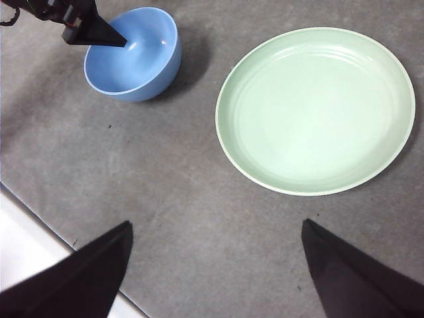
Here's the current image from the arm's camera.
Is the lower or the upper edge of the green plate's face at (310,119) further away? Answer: upper
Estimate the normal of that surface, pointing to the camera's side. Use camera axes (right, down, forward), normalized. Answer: [-0.32, -0.34, -0.89]
